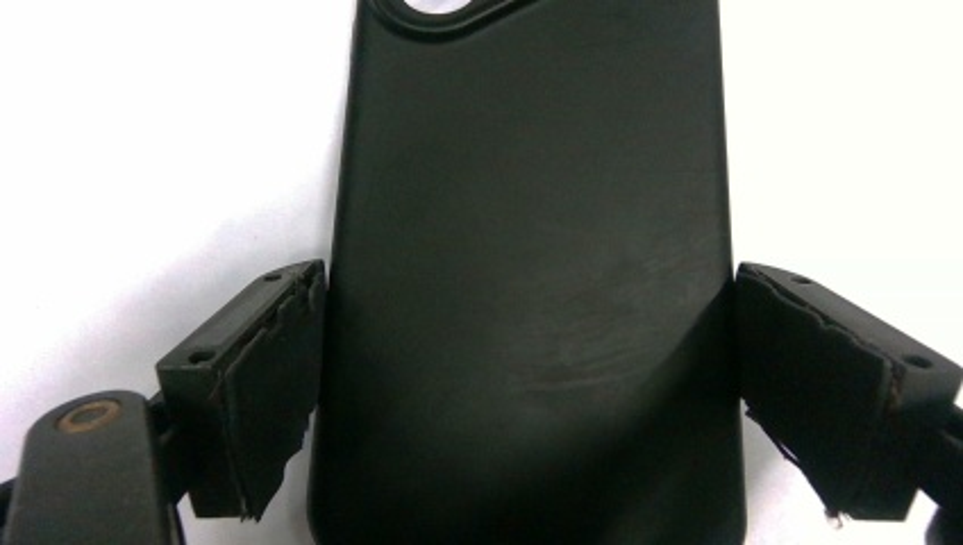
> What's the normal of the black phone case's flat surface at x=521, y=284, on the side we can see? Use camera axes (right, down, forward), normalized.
[-0.01, -0.16, -0.99]
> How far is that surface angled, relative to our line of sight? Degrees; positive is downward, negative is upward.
-8
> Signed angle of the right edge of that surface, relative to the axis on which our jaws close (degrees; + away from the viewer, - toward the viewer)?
-1
